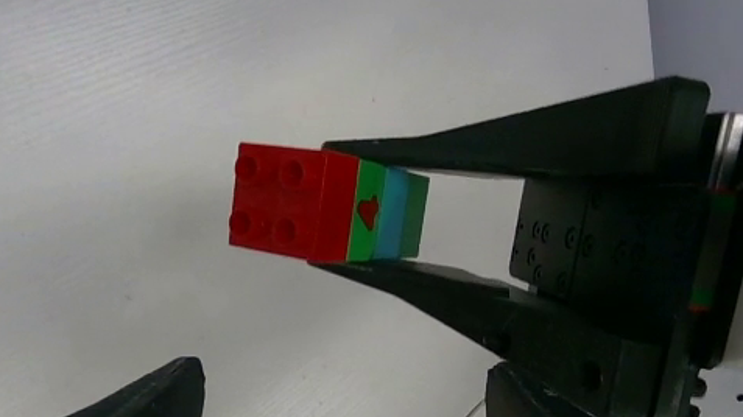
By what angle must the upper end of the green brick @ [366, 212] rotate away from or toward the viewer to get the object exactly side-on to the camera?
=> 0°
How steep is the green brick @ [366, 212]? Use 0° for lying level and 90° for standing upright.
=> 1°
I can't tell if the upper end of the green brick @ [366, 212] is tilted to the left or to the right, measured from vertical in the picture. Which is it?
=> right
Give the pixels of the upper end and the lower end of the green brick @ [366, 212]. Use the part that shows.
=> [374, 162] and [359, 261]
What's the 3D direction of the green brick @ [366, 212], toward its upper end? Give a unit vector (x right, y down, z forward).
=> [0.16, -0.99, 0.01]
